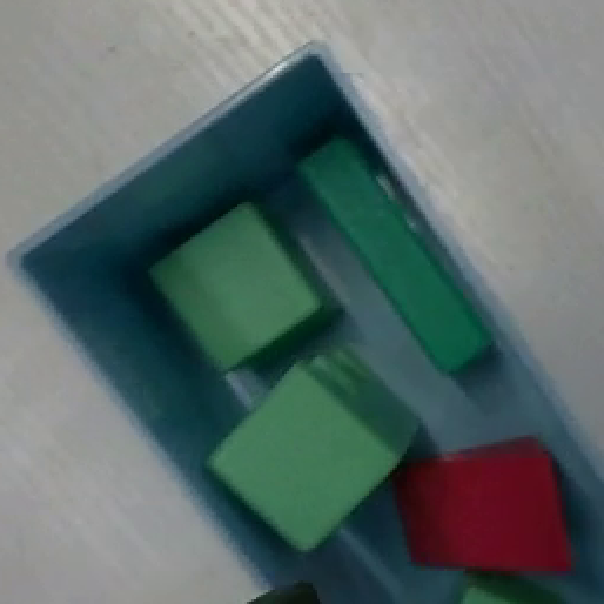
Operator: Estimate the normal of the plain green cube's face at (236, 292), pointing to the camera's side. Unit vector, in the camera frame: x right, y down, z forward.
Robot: [-0.17, -0.03, -0.99]
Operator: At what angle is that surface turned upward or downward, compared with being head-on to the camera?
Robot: 2 deg upward
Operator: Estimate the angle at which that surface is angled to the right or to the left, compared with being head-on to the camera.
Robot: 13 deg to the left
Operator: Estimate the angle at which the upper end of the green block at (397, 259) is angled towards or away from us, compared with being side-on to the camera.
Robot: 6 deg away from us
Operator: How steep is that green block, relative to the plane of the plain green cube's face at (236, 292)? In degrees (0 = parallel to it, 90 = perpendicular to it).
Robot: 0 deg
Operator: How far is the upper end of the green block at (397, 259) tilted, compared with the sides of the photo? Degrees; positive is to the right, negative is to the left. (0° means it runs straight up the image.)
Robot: -36
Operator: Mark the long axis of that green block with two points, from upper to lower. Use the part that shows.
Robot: (319, 149) and (470, 361)
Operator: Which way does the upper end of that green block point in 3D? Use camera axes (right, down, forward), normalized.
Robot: [-0.58, -0.81, 0.12]
